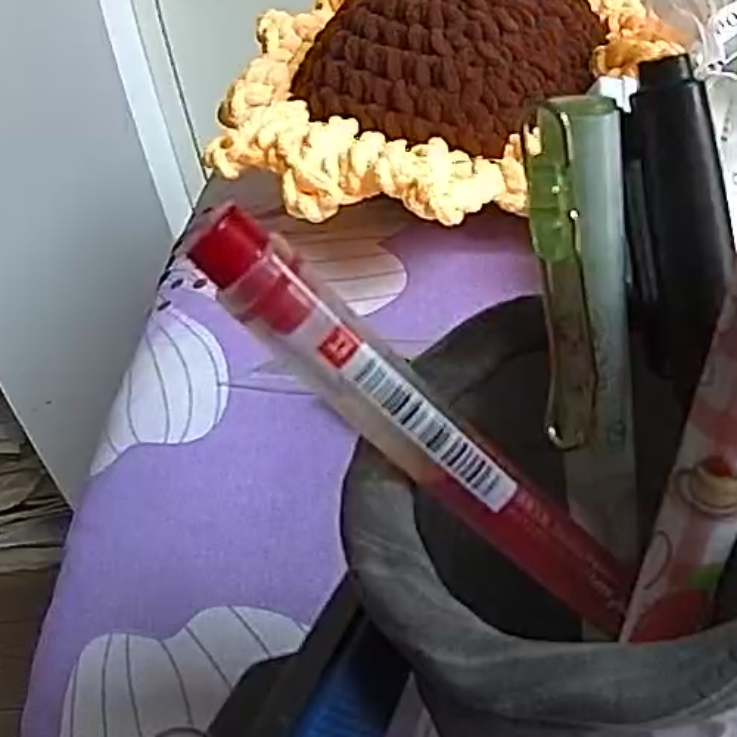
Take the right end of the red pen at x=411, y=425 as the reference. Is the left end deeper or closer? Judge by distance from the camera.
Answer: closer
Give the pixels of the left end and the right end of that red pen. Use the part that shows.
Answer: x=208, y=221 and x=626, y=617
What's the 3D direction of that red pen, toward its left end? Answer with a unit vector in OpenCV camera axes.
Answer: [-0.68, -0.65, -0.33]
